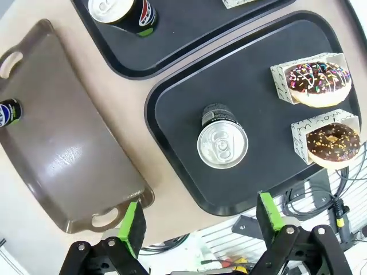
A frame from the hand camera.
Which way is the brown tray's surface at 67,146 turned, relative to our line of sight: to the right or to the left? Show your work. Normal (right, down, forward): (-0.07, 0.32, -0.94)
Result: Left
